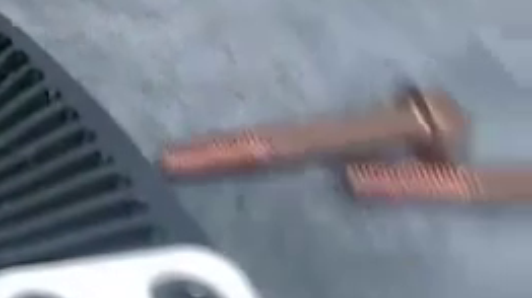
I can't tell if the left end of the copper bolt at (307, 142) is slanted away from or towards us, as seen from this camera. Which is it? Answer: Towards.
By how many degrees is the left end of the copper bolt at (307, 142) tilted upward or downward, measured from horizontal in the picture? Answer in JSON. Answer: {"direction": "down", "degrees": 9}
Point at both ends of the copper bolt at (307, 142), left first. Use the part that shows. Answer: (162, 163) and (465, 118)
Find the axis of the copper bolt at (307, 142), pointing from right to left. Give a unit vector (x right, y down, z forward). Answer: x=-0.95, y=0.20, z=-0.24
